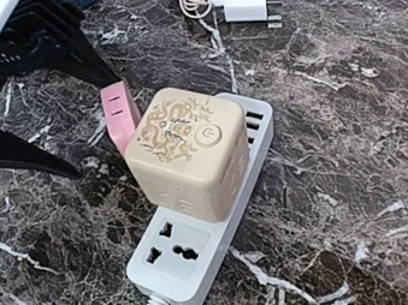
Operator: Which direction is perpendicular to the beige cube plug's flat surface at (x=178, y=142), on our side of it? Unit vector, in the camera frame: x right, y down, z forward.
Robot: [-0.16, -0.50, -0.85]
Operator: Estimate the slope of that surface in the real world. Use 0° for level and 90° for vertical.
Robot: 3°
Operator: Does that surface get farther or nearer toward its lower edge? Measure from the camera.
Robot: Nearer
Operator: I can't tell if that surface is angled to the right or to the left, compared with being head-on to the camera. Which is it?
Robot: Left
